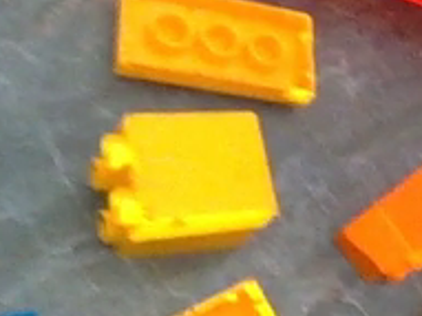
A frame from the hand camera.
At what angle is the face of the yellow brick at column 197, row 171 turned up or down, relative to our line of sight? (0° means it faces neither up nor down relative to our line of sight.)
22° up
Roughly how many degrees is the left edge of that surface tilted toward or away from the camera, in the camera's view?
18° toward the camera
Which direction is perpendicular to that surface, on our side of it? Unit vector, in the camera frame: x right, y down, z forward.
x=0.30, y=-0.38, z=-0.88
